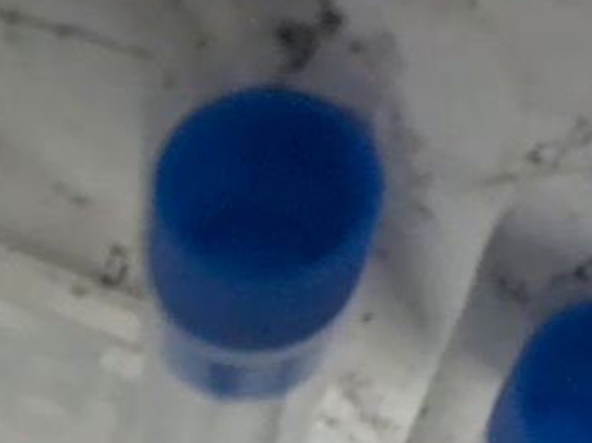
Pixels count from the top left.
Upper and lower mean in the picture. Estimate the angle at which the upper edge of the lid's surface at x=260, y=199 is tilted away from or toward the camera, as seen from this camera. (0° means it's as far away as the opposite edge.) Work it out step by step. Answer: Normal (right, down, forward): (-0.04, -0.23, -0.97)
Result: 14° away
